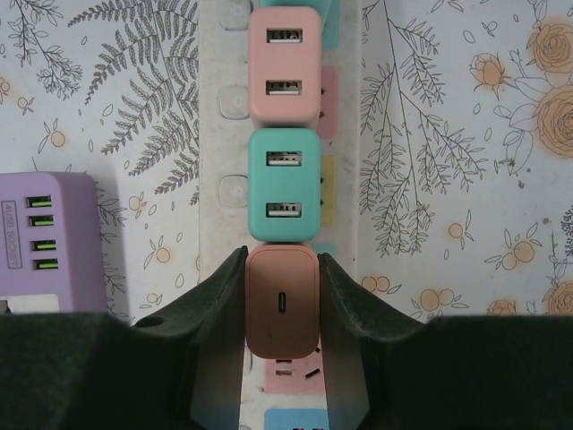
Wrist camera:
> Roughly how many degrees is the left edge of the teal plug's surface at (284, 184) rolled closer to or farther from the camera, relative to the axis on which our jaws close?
1° closer to the camera.
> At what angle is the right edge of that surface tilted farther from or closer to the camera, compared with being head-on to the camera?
0°.
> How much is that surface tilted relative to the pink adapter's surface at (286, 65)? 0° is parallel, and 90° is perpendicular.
2°.
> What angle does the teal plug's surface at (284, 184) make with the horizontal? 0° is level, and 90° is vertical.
3°.
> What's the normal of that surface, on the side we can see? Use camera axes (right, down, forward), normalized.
x=0.01, y=0.03, z=-1.00
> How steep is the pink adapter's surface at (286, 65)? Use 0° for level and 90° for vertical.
2°.
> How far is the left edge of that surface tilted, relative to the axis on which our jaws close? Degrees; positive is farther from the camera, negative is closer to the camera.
-1
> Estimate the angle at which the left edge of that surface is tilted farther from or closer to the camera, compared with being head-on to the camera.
0°.
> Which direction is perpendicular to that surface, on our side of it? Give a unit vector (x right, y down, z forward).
x=0.00, y=0.05, z=-1.00
